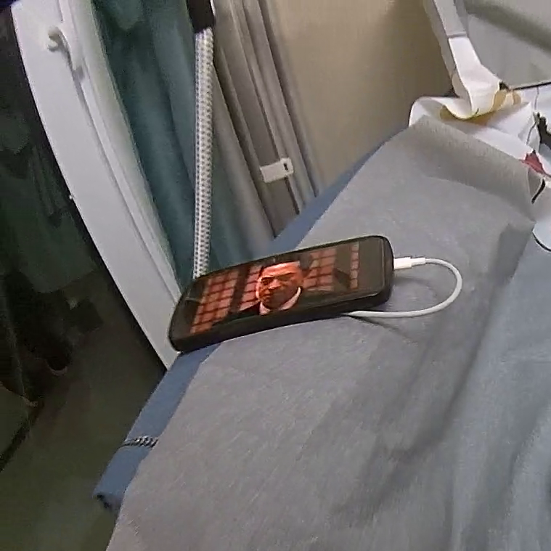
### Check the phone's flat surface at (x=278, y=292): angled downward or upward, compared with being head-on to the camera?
Upward.

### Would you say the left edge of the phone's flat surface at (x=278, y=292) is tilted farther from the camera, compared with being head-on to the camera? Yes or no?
Yes.

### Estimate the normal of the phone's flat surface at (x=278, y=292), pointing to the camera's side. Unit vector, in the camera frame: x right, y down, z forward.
[-0.29, -0.80, -0.53]

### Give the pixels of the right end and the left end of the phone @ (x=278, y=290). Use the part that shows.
(x=394, y=266) and (x=165, y=322)

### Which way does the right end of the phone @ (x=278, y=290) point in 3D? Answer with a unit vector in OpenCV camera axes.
[0.95, -0.19, -0.23]

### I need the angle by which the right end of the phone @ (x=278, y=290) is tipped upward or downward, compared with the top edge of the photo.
14° upward.

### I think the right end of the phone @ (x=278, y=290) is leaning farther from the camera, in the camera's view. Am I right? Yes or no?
No.

